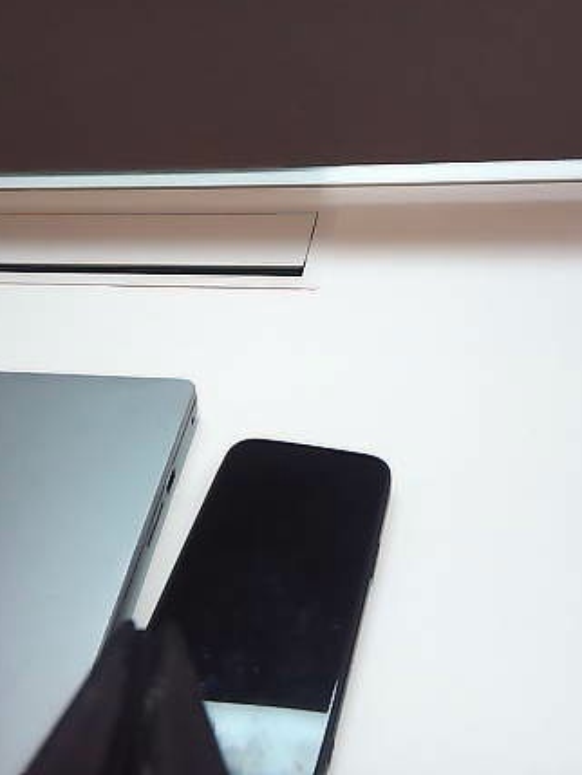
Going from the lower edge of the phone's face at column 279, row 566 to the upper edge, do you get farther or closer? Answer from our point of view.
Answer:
Farther
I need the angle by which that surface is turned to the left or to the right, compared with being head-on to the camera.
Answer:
5° to the left
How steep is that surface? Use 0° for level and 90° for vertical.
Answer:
3°
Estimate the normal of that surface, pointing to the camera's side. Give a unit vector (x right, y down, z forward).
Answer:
x=-0.06, y=-0.82, z=-0.57
